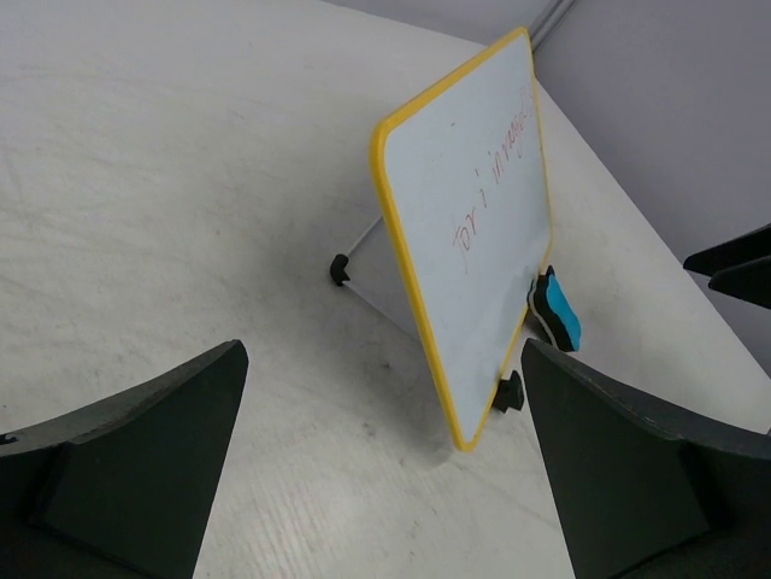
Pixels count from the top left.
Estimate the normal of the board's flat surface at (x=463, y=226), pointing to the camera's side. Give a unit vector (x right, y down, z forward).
[0.86, 0.01, -0.51]
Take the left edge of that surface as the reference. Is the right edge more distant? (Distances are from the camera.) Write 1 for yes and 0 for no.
1
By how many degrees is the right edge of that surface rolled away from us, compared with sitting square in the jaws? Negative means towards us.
60
